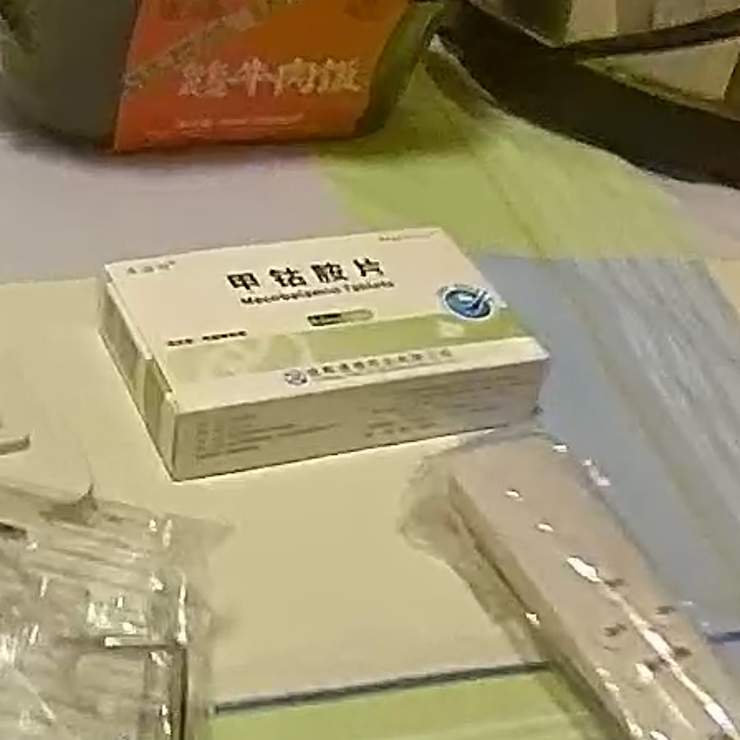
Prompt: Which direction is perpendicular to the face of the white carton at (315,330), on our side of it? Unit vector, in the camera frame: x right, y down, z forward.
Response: (0.20, -0.76, -0.62)

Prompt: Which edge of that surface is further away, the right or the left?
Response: Right

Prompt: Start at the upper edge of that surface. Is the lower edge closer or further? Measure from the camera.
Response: Closer

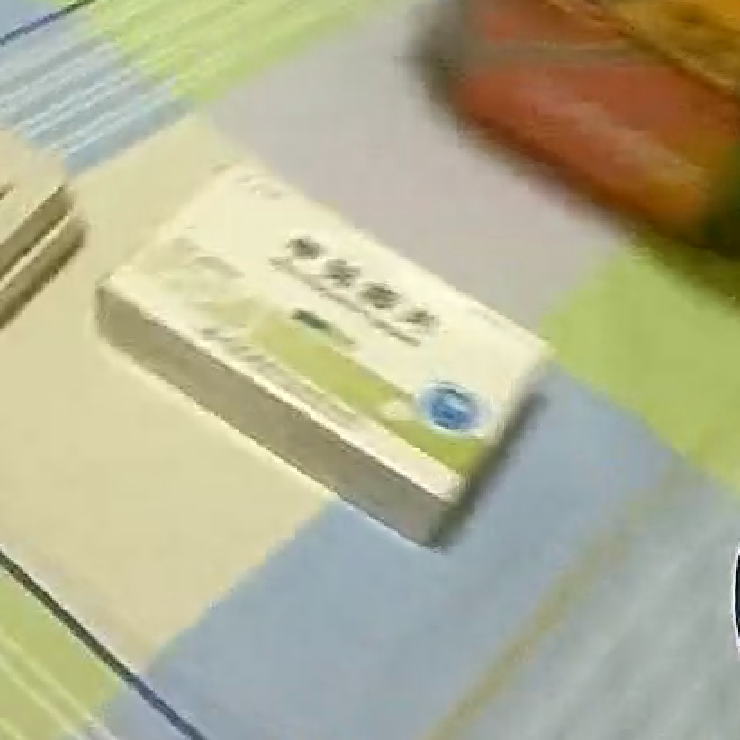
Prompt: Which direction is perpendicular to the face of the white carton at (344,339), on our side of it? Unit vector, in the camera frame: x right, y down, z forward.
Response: (0.21, -0.60, -0.78)

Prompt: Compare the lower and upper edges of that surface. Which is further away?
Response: Upper

